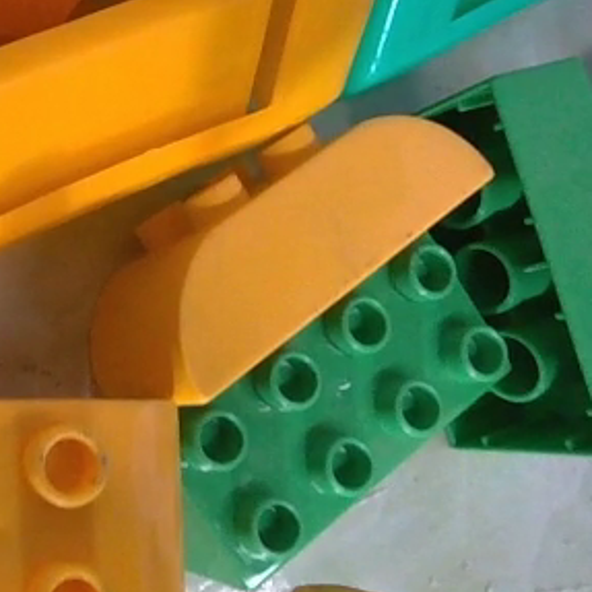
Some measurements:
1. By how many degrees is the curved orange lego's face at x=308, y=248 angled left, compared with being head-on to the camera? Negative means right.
-36
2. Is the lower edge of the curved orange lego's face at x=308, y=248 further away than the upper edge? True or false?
False.
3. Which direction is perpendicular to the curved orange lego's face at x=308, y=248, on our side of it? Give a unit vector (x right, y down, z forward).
[0.57, -0.16, -0.80]
